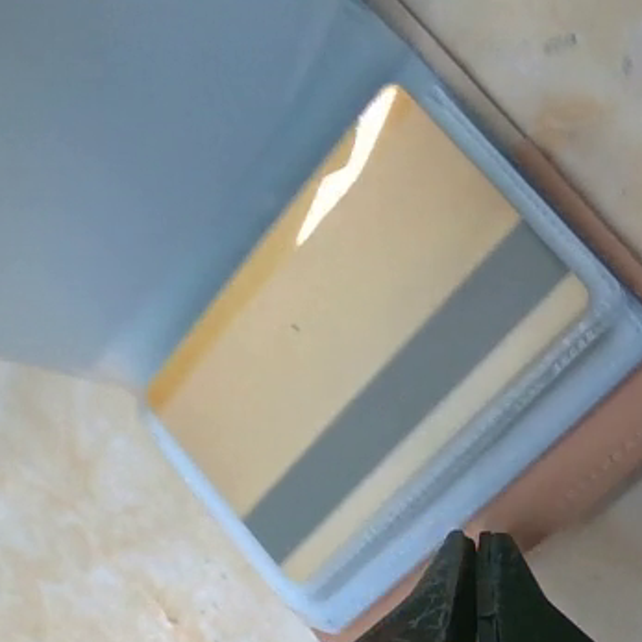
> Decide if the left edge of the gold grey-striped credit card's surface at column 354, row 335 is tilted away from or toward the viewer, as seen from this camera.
Away
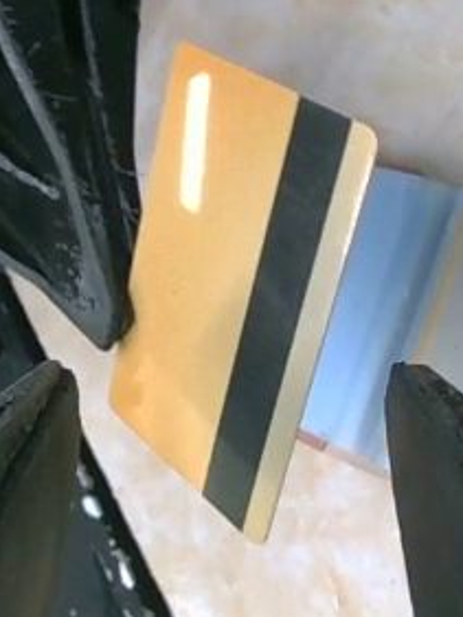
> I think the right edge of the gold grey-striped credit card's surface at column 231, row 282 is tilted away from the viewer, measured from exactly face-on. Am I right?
No
